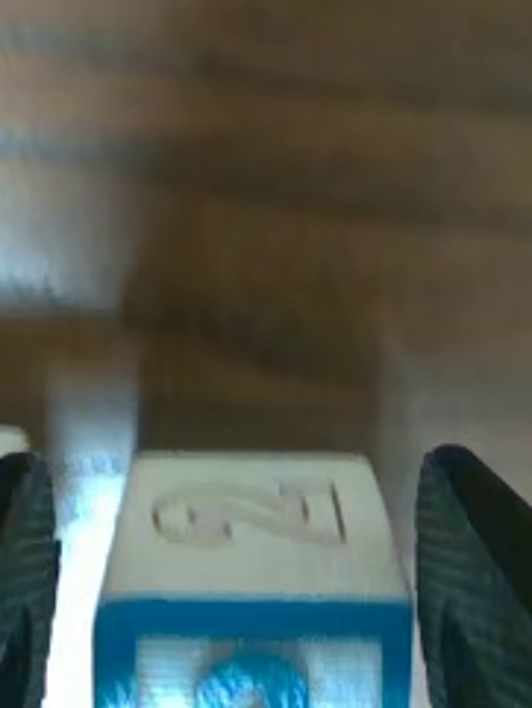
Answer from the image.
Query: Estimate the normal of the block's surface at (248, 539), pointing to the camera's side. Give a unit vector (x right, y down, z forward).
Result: [0.03, -0.95, -0.30]
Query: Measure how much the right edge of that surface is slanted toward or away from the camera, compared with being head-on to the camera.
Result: 4 degrees away.
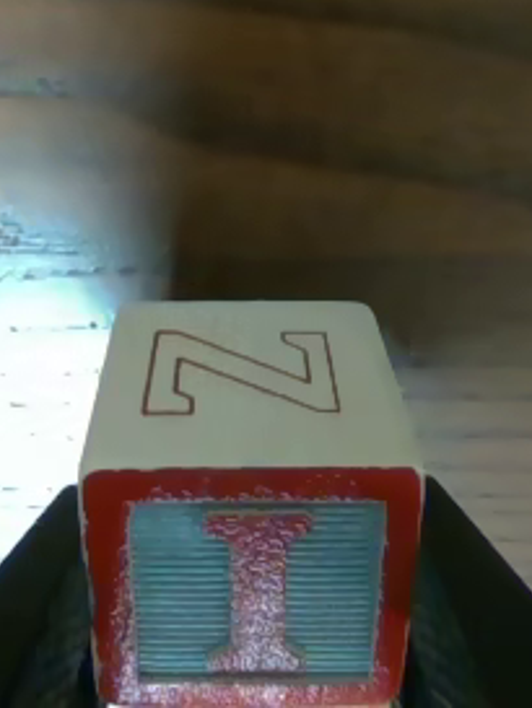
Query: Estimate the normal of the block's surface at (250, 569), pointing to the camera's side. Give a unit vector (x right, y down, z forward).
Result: [0.04, 0.36, -0.93]
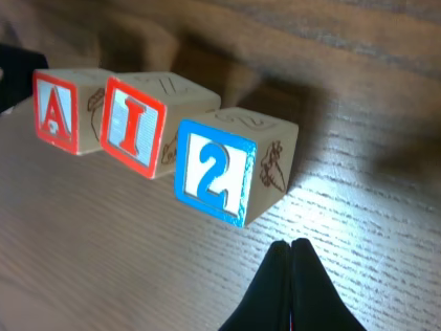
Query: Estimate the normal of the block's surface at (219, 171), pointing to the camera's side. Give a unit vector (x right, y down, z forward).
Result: [-0.59, 0.25, -0.77]
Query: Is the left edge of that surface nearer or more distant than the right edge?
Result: More distant.
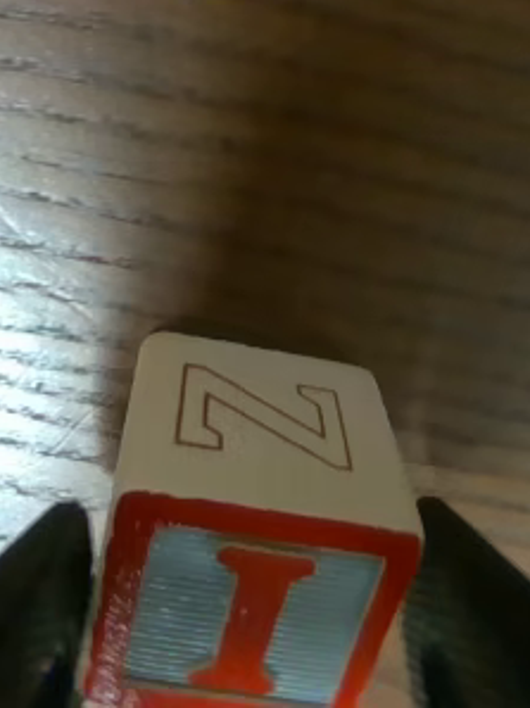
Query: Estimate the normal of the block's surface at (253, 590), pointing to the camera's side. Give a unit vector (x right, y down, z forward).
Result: [0.06, 0.42, -0.90]
